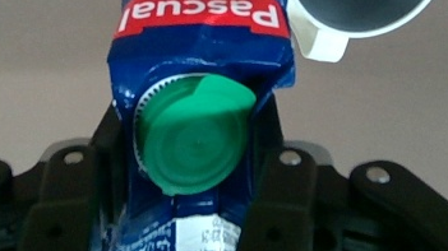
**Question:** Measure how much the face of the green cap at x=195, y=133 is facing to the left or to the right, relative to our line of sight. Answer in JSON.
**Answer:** {"direction": "right", "degrees": 7}

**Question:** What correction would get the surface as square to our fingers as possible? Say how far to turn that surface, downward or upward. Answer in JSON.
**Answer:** {"turn": "none", "degrees": 0}

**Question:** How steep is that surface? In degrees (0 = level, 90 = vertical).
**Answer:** 13 degrees

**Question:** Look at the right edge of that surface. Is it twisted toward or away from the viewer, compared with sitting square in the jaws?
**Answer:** Away

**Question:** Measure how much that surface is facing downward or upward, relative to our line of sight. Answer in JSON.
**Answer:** {"direction": "down", "degrees": 25}

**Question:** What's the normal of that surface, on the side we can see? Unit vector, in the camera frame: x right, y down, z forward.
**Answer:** x=0.16, y=0.40, z=-0.90

